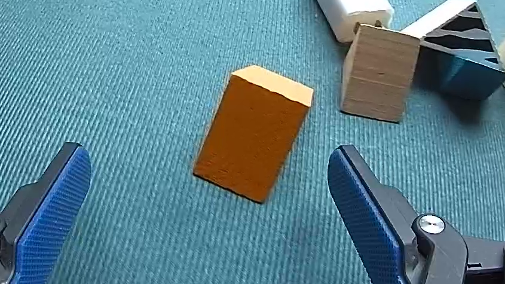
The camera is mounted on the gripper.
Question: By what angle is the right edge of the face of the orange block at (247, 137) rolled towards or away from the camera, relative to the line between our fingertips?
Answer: 17 degrees towards the camera

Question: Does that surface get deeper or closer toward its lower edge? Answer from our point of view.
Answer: deeper

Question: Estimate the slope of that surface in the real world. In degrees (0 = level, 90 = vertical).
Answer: 44 degrees

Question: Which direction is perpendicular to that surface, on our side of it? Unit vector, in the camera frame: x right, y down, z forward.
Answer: (-0.16, 0.27, -0.95)

